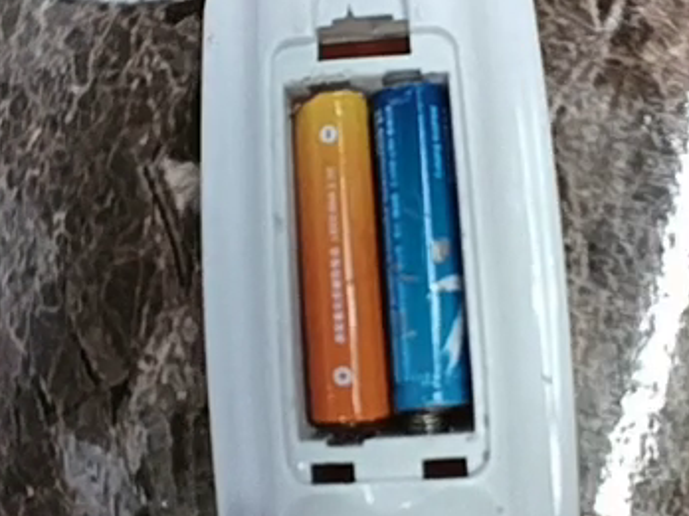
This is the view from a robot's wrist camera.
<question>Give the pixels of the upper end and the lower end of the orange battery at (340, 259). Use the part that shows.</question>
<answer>(330, 91) and (353, 426)</answer>
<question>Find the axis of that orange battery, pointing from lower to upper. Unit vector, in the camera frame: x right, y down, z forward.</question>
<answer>[-0.07, -0.99, 0.15]</answer>
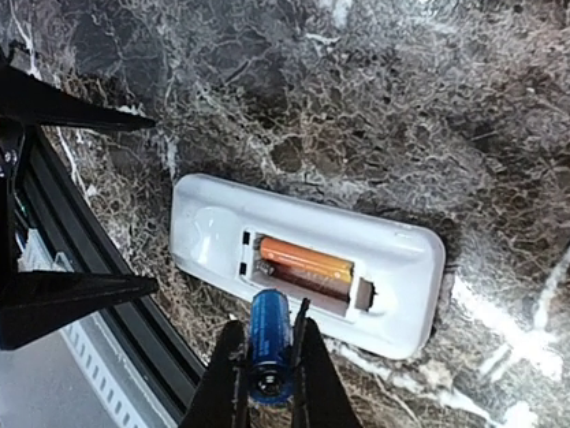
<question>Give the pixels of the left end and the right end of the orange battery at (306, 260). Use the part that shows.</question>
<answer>(259, 245) and (354, 273)</answer>
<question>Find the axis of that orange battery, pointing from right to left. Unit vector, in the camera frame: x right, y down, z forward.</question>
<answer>[-0.80, -0.19, 0.57]</answer>
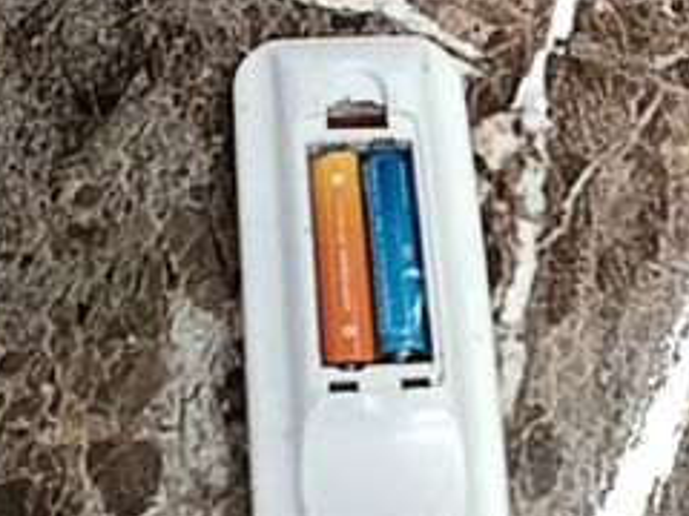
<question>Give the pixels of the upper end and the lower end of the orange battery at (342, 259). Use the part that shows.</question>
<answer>(332, 152) and (351, 366)</answer>
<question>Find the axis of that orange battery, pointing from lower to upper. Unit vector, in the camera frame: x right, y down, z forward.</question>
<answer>[-0.09, -0.95, 0.29]</answer>
